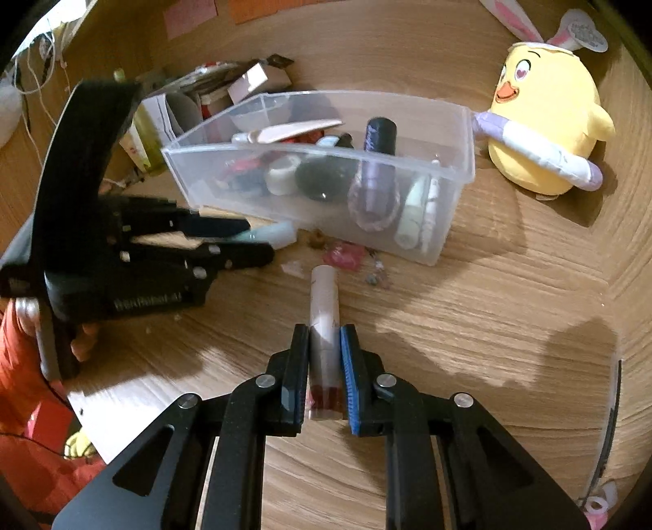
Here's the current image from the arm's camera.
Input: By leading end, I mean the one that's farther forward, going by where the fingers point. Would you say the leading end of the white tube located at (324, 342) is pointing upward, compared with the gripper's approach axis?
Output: Yes.
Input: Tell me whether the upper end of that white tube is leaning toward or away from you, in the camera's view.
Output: Away from me.
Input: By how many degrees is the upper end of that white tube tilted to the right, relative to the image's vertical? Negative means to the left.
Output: 0
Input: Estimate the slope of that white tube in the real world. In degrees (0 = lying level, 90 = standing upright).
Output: 1°.
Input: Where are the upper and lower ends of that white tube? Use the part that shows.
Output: (324, 265) and (324, 419)
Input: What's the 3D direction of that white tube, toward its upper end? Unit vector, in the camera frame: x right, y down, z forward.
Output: x=0.00, y=-0.78, z=0.63
